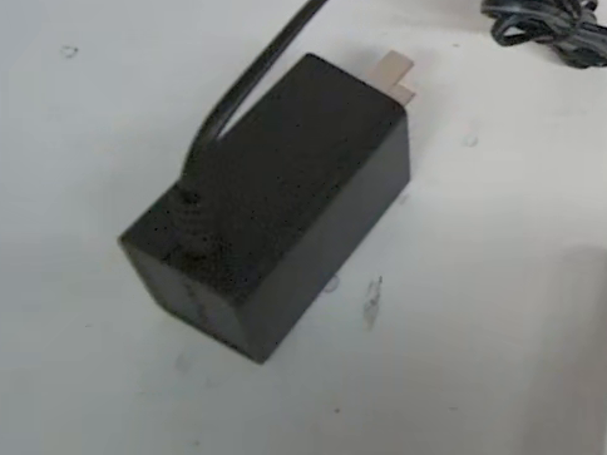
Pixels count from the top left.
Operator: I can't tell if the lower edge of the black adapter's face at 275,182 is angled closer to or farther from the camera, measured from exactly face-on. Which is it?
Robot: closer
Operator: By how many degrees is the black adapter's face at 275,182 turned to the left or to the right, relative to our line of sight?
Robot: left by 8°
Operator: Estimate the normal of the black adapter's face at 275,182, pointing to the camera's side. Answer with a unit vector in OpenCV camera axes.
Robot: x=-0.11, y=-0.44, z=-0.89
